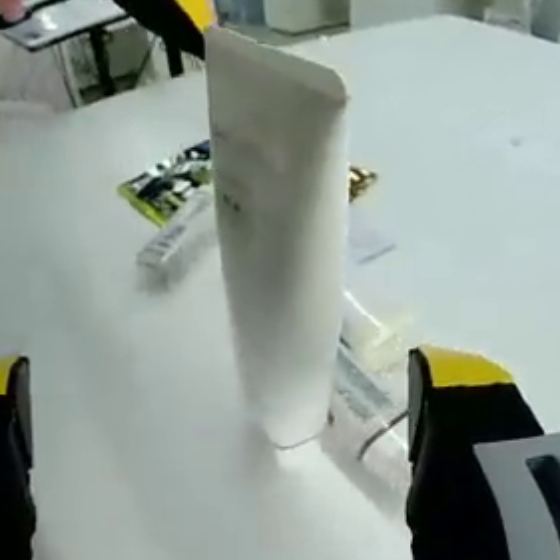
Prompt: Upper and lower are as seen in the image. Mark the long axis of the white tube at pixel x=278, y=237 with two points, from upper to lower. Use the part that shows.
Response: x=256, y=25 and x=290, y=447

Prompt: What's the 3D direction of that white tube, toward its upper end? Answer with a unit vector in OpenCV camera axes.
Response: x=-0.06, y=-0.76, z=-0.64

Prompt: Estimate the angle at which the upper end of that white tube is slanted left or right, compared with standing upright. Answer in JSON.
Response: {"direction": "left", "degrees": 1}

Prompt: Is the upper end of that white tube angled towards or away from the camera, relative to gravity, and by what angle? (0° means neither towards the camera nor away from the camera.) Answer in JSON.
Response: {"direction": "away", "degrees": 7}

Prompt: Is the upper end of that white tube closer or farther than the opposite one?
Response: closer

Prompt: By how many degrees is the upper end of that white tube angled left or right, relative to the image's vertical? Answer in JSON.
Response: {"direction": "left", "degrees": 5}

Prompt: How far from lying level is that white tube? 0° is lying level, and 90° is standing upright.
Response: 83 degrees

